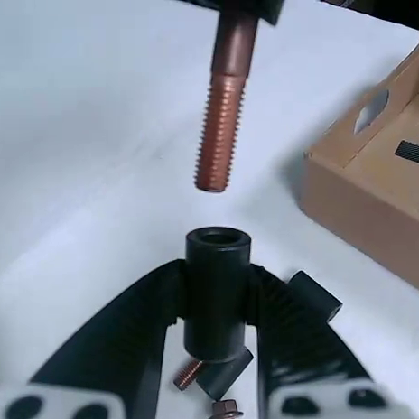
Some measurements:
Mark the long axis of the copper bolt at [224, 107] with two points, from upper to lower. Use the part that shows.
[240, 11] and [209, 191]
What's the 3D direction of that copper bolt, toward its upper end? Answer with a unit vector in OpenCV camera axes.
(0.16, -0.96, -0.22)
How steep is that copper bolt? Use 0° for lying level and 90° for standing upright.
44°
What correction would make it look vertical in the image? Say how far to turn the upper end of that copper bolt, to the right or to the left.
turn it left by 10°
